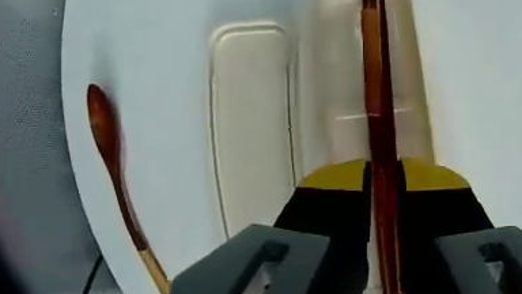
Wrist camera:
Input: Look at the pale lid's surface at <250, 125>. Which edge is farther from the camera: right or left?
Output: Left
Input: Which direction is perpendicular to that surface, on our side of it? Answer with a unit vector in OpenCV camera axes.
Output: x=-0.40, y=0.16, z=-0.90
